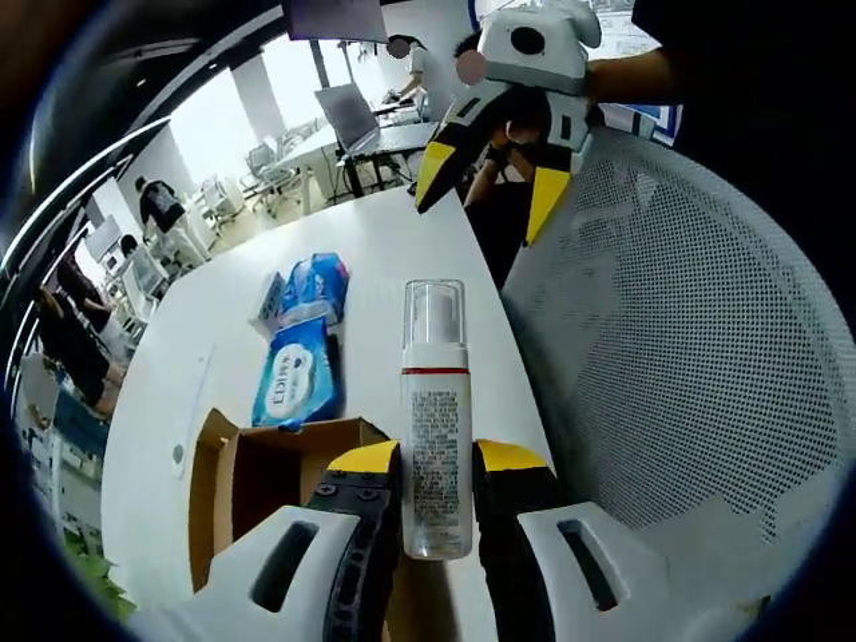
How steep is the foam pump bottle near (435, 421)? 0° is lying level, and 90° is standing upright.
17 degrees.
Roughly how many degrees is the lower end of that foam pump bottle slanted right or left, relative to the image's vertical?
0 degrees.
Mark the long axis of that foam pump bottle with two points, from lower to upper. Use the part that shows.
(435, 561) and (435, 278)
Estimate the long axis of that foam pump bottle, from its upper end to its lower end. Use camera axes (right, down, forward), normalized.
(-0.01, 0.93, -0.37)
